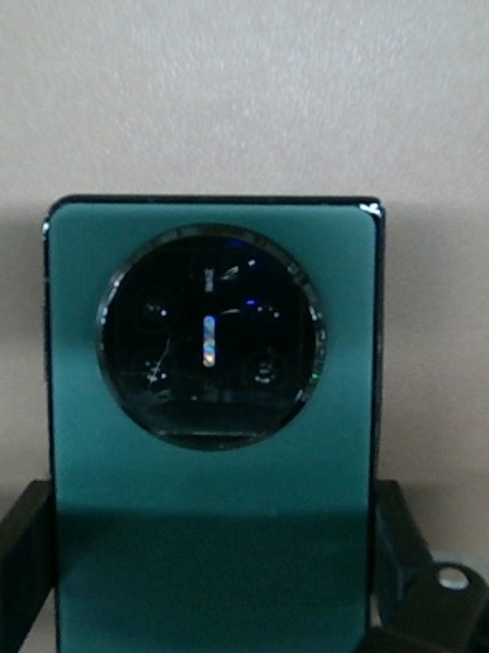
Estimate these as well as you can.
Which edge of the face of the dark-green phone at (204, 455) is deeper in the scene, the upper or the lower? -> lower
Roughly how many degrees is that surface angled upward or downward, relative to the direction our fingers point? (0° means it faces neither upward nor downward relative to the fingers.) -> 3 degrees down
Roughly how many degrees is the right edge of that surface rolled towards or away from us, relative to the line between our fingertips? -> 1 degree towards
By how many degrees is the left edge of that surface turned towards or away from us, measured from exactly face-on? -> 6 degrees away
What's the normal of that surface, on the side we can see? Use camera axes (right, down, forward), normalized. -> x=-0.03, y=0.23, z=-0.97
